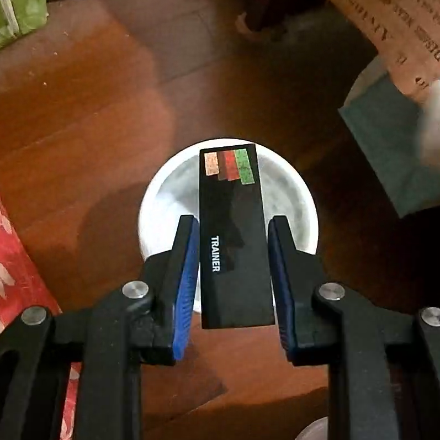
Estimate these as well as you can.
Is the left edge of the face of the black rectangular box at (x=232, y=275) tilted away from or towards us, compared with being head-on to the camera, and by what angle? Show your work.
Normal (right, down, forward): x=-0.10, y=-0.30, z=-0.95
Result: Away from us by 4°
